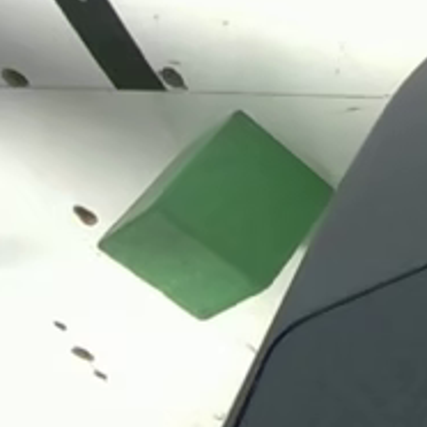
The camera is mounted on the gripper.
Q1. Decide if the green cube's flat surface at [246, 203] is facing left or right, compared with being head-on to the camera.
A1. right

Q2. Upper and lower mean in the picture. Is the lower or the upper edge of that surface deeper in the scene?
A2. upper

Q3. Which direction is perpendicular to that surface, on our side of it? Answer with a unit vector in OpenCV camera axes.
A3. x=0.39, y=-0.26, z=-0.88

